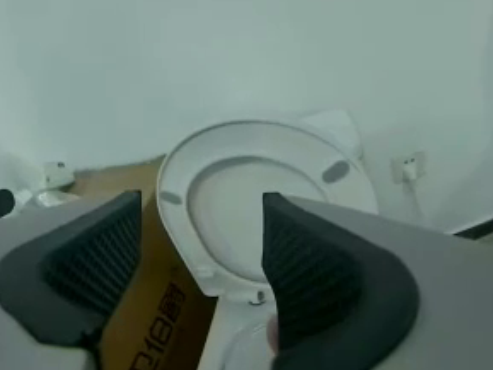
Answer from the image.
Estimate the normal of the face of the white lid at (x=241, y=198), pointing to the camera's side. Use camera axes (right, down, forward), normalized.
[-0.18, 0.62, -0.76]
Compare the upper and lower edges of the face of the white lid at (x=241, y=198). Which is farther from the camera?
the lower edge
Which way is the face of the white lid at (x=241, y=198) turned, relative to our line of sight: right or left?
left
